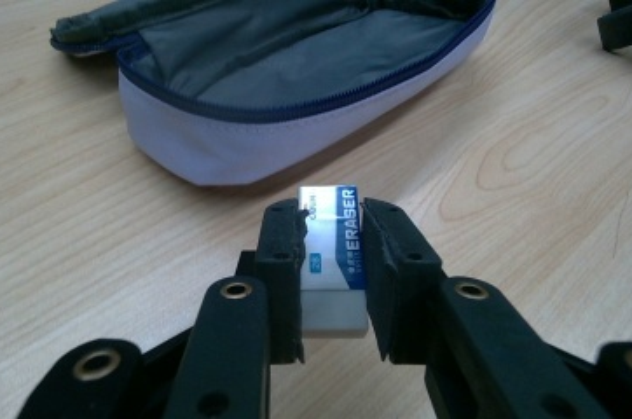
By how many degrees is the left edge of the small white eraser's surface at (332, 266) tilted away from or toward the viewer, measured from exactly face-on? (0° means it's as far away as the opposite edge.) toward the viewer by 6 deg
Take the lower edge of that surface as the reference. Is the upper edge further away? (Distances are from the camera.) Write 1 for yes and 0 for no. 1
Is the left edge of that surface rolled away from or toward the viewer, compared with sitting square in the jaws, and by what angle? 0 deg
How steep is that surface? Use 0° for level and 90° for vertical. 3 deg
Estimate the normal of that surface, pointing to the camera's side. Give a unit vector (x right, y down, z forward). [0.05, -0.57, -0.82]
